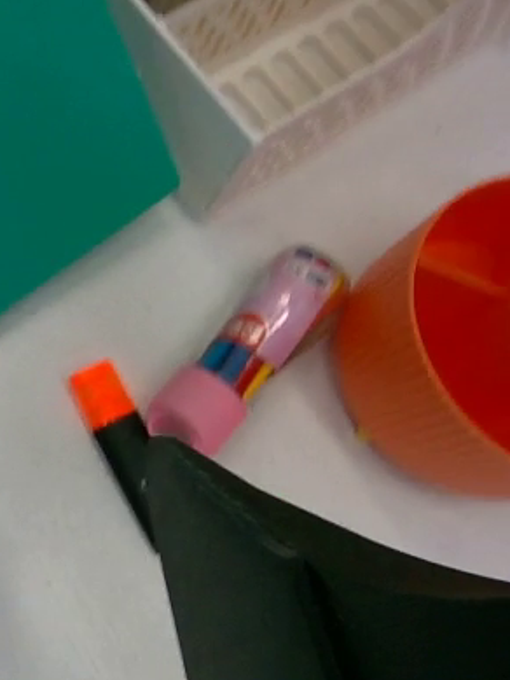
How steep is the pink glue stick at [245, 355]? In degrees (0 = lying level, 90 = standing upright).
3 degrees.

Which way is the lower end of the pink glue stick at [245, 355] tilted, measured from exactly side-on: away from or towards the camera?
Towards.

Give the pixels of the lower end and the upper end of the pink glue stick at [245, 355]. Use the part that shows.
[168, 447] and [327, 257]

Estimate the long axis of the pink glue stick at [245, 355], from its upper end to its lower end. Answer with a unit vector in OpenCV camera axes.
(-0.57, 0.72, -0.41)

